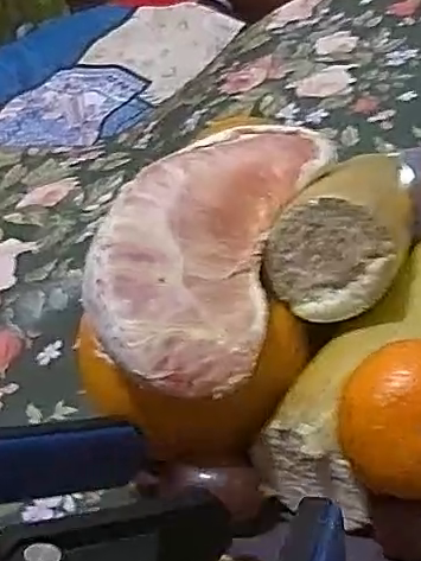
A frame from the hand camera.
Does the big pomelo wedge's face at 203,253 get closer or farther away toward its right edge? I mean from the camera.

Farther away

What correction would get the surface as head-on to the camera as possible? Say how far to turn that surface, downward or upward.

Turn it 38° down

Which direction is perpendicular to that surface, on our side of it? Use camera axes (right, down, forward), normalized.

x=0.28, y=-0.57, z=-0.77

